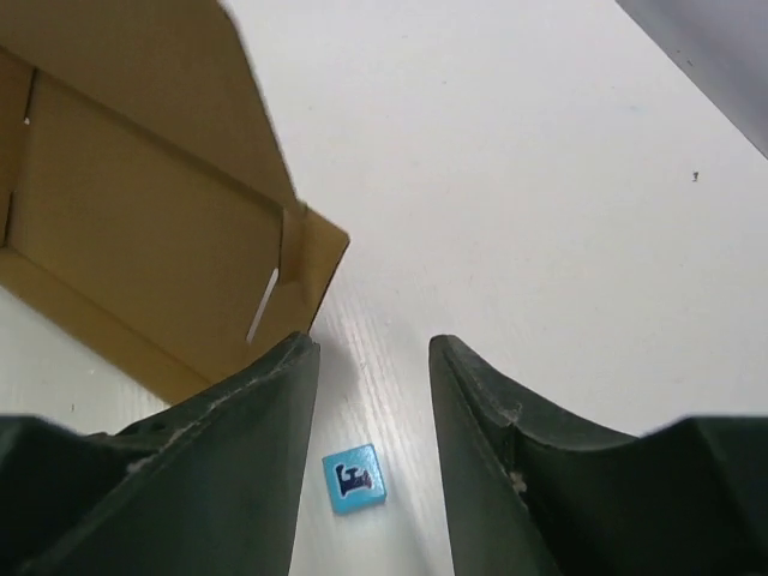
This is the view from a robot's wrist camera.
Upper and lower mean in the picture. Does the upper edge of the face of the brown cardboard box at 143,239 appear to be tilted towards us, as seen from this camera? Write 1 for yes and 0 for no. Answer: 1
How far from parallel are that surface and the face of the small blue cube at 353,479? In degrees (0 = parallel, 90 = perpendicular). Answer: 50°
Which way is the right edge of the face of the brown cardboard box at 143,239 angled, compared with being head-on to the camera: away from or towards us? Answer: towards
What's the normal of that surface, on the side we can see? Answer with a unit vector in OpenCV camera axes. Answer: [-0.33, 0.29, -0.90]
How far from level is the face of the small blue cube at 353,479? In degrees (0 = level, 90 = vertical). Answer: 1°
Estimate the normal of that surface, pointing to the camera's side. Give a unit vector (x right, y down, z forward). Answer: [0.03, -0.48, -0.88]
